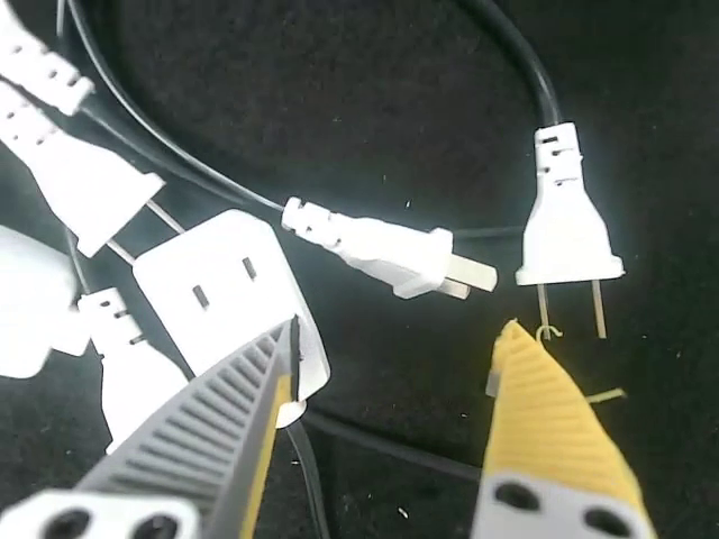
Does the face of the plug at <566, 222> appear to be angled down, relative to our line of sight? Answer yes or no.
Yes.
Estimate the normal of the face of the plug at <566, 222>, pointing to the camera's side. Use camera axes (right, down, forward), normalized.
x=0.01, y=0.27, z=-0.96
